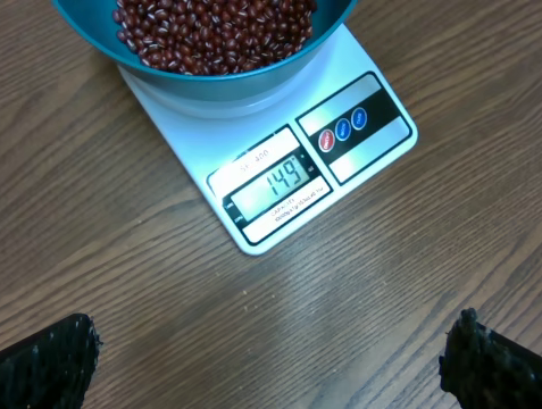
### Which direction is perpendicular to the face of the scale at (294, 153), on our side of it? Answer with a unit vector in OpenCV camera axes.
x=0.10, y=-0.07, z=-0.99

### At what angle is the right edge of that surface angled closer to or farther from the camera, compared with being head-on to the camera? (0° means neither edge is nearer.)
Farther from the camera by 10°.

